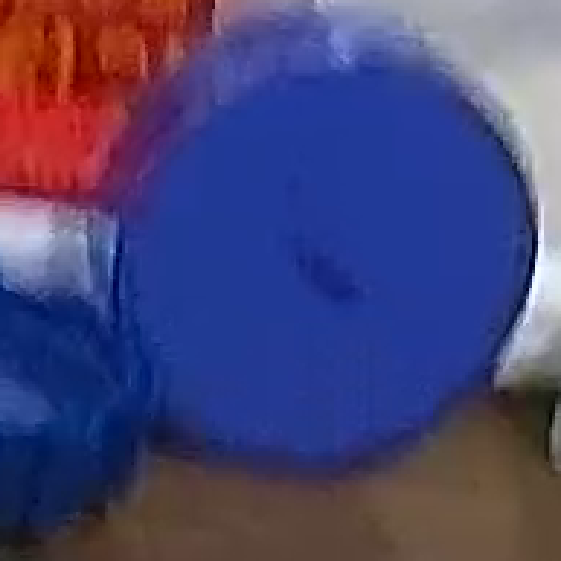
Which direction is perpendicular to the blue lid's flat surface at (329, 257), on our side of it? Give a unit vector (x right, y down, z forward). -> (0.27, 0.39, -0.88)
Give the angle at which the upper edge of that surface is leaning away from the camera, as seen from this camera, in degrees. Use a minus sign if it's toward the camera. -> -23
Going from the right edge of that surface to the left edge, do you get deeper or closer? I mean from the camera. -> closer
